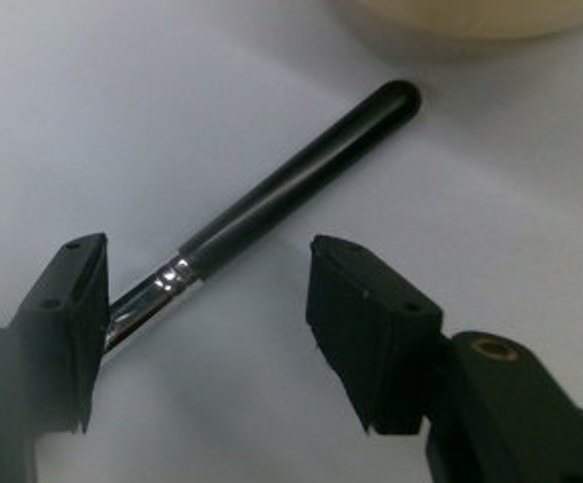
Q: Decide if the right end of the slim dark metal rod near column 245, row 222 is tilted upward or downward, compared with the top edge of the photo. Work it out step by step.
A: Ends: right column 417, row 90; left column 95, row 337
Result: upward
